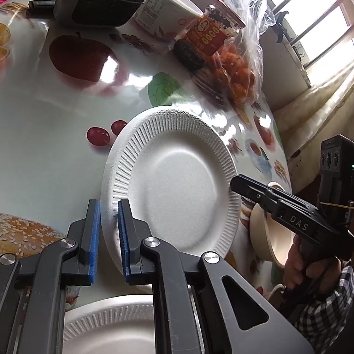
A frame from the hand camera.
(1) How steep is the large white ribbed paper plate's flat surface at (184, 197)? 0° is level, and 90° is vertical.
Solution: 6°.
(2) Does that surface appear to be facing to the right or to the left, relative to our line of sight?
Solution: Right.
